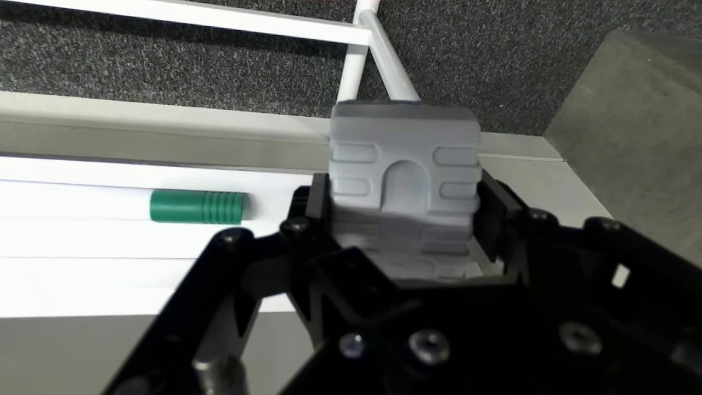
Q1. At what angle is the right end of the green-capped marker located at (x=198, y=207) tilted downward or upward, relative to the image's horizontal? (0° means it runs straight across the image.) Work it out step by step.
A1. Ends: right (x=243, y=208); left (x=149, y=206)
Result: 1 deg downward

